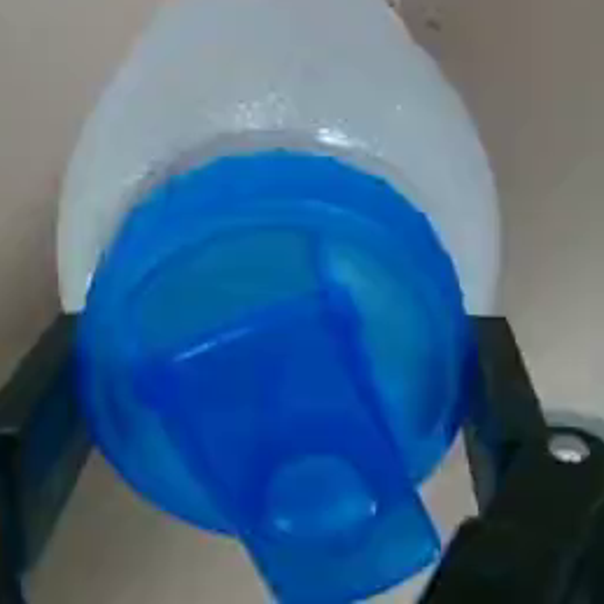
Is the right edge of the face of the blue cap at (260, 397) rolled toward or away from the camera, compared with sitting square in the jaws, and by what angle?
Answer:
5 degrees toward
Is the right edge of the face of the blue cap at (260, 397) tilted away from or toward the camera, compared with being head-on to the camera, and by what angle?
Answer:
11 degrees toward
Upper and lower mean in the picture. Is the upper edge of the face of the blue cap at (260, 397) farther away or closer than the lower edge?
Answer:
closer
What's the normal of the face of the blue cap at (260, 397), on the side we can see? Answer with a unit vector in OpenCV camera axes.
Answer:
[-0.14, 0.23, -0.96]
